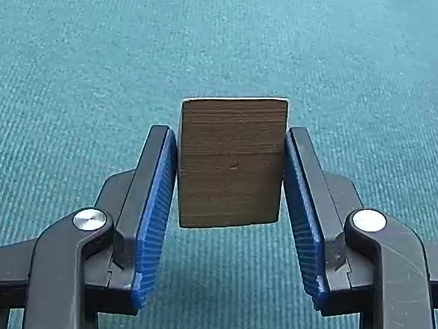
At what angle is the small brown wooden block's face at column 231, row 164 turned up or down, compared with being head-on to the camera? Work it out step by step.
Normal (right, down, forward): (0.07, 0.38, -0.92)
Result: 22 degrees down
